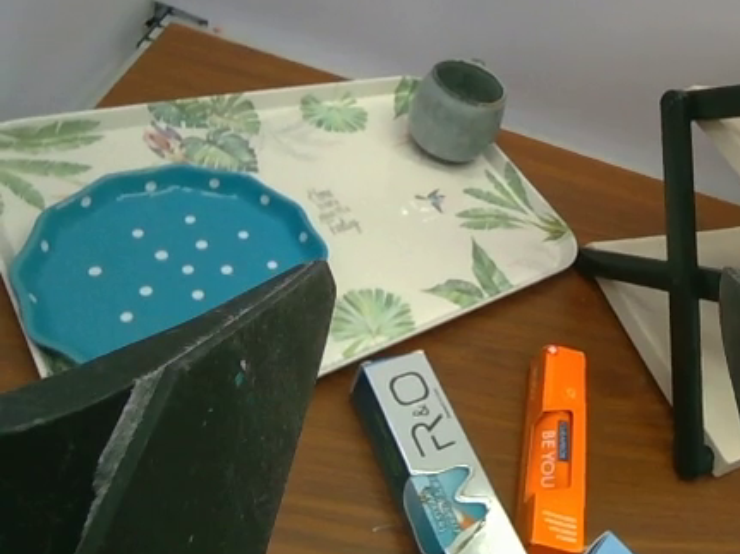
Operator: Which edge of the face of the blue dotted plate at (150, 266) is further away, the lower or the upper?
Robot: The upper edge
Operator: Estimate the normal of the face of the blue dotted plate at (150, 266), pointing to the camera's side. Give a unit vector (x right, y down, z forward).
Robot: [0.21, -0.60, -0.77]
